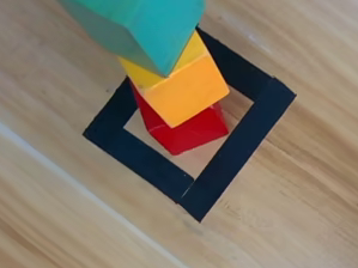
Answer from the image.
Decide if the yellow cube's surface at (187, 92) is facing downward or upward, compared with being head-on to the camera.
Down.

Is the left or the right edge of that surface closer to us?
Left.

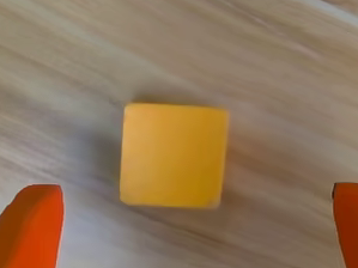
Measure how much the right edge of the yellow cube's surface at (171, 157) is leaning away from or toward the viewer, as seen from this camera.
Toward by 1°.

